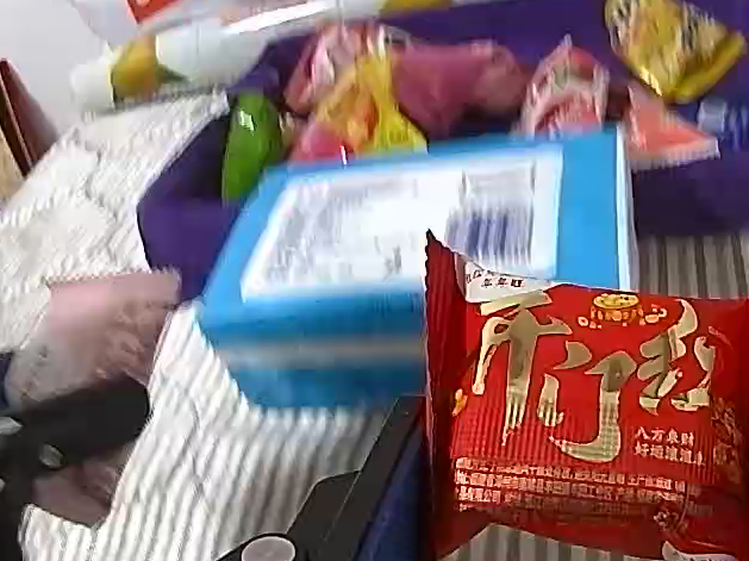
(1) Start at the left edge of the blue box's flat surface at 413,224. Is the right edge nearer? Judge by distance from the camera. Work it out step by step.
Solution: Normal (right, down, forward): (-0.34, -0.67, -0.66)
Result: yes
